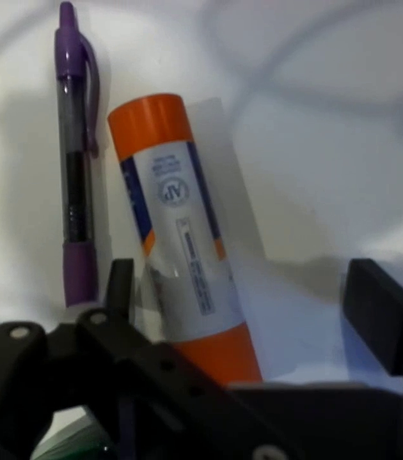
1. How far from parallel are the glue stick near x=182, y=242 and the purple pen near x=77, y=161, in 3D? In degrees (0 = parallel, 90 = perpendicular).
14°
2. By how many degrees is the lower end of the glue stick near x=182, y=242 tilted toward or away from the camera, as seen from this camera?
Toward by 2°
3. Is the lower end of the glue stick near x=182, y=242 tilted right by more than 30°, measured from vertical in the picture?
Nope
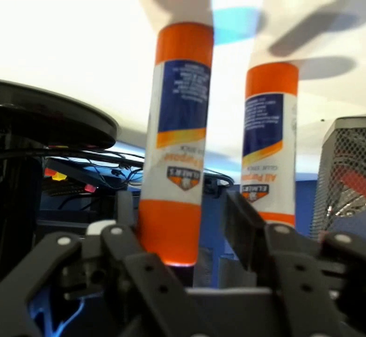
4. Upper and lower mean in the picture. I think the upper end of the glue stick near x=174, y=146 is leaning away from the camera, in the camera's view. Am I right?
Yep
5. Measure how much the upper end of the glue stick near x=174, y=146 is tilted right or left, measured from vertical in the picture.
Right by 5°
